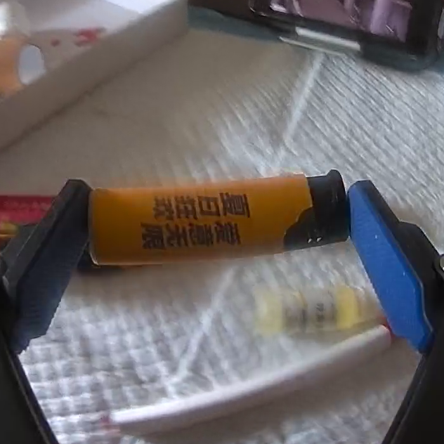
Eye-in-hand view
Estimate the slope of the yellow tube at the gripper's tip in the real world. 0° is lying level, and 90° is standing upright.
6°
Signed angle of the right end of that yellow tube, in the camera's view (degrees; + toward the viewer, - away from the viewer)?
-7
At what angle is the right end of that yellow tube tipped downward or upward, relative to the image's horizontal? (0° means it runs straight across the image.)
Upward by 5°
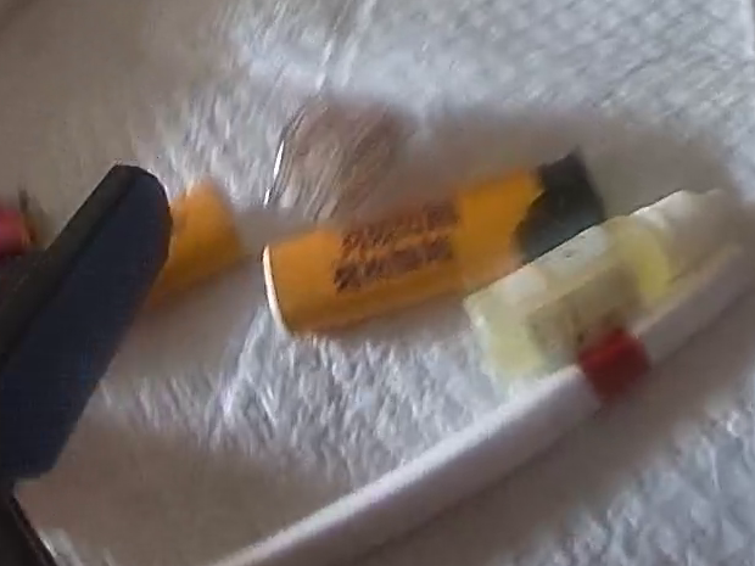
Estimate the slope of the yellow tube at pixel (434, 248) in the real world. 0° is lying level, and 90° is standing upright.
1°
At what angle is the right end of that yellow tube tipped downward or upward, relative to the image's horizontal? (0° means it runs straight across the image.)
Upward by 20°
